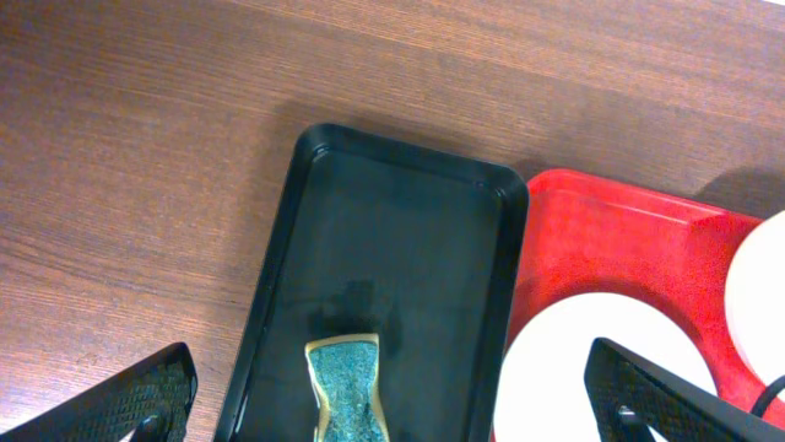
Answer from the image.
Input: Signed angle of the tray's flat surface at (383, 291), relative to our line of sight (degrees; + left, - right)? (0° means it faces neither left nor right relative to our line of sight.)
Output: -4
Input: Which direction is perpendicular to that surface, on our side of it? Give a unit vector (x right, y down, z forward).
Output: x=0.09, y=-0.18, z=-0.98
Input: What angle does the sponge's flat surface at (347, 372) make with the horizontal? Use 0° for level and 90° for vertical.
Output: 5 degrees.
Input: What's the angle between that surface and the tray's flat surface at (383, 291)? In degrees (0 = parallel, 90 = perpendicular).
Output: 4 degrees.
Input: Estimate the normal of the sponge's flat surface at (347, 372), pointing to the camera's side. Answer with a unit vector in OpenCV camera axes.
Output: x=0.11, y=-0.11, z=-0.99
